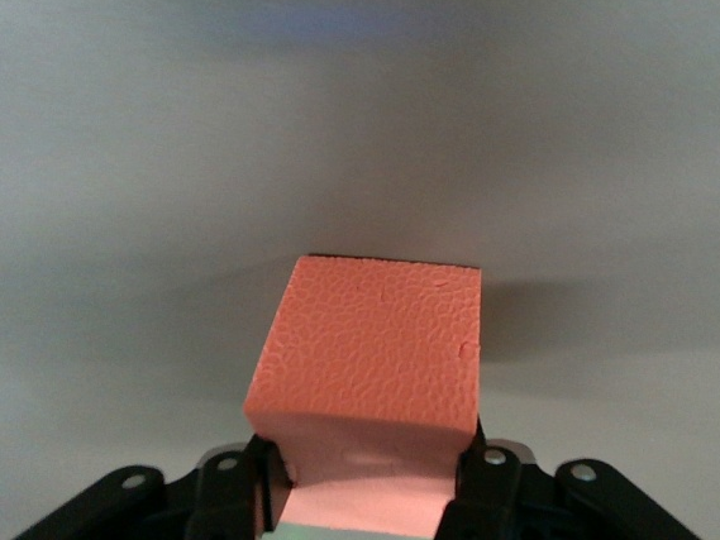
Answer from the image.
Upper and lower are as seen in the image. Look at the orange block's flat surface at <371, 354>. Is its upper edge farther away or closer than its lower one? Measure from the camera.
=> farther away
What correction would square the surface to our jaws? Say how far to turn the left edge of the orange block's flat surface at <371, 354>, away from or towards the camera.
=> turn it 2 degrees away from the camera
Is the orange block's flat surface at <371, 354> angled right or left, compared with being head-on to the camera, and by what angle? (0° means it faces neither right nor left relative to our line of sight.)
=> 2 degrees left
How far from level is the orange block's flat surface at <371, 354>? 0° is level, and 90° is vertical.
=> 85 degrees
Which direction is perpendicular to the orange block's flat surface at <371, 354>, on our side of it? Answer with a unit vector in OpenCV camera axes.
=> x=-0.04, y=-0.71, z=-0.70
